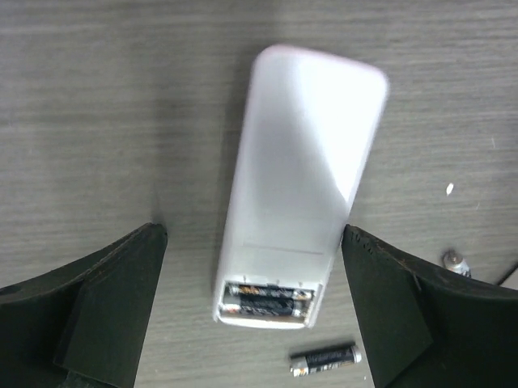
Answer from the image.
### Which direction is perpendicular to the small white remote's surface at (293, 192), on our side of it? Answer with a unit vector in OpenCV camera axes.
[0.07, 0.34, -0.94]

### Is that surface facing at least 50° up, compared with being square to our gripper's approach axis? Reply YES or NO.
NO

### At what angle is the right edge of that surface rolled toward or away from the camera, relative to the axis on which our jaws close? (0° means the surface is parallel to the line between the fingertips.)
Away by 4°

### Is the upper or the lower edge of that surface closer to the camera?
Upper

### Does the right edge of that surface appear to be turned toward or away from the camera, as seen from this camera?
Away

